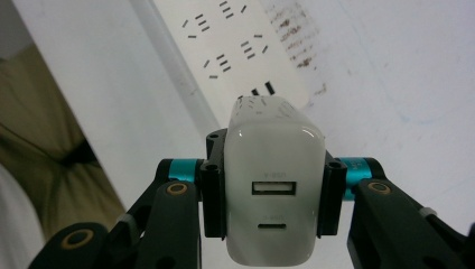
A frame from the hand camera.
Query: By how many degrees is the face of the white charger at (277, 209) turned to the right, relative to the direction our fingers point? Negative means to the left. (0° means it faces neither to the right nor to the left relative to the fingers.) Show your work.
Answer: Normal (right, down, forward): (0.00, 0.30, -0.95)
Fingers: (-0.01, -0.31, 0.95)
Result: -1
